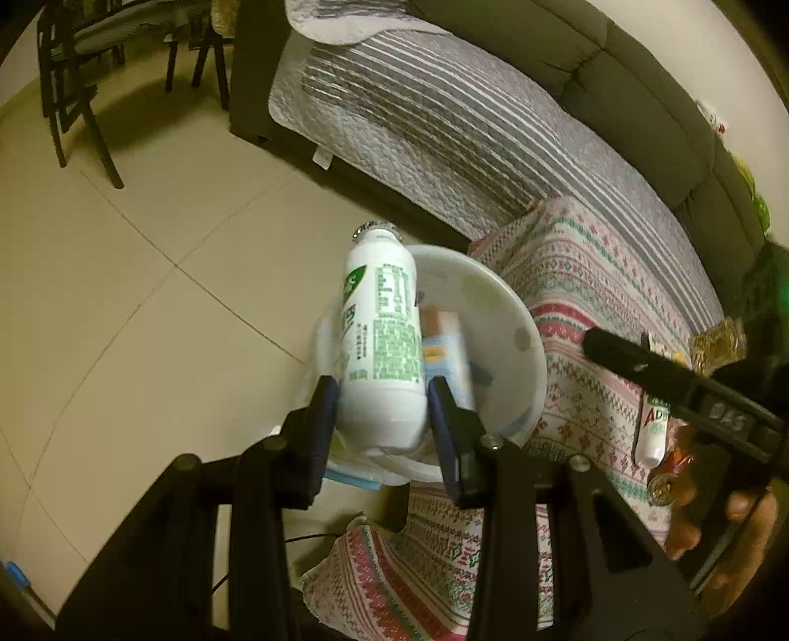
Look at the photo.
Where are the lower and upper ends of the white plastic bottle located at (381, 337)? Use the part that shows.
(380, 452) and (383, 221)
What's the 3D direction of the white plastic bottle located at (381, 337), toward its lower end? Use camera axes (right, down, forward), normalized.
[0.01, 0.87, -0.49]
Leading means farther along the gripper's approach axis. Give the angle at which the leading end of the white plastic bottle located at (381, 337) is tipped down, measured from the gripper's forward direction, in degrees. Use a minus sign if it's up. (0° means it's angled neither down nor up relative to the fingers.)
-43
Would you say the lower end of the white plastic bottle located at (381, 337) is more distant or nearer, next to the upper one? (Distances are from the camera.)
nearer
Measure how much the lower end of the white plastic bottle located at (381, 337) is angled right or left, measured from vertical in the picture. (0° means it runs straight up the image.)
left by 1 degree
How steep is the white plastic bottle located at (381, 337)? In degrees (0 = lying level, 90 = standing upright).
4 degrees
